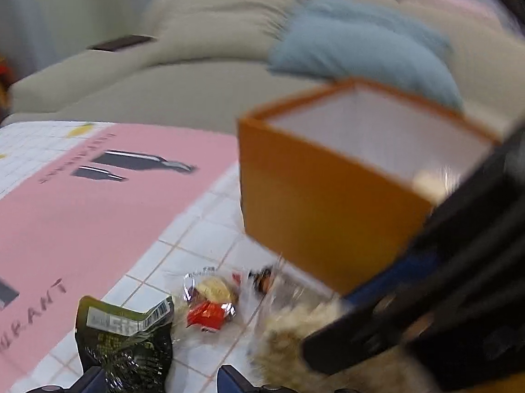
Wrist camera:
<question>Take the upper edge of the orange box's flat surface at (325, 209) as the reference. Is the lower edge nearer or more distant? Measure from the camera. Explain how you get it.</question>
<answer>Normal (right, down, forward): (-0.66, 0.42, -0.63)
Result: More distant</answer>
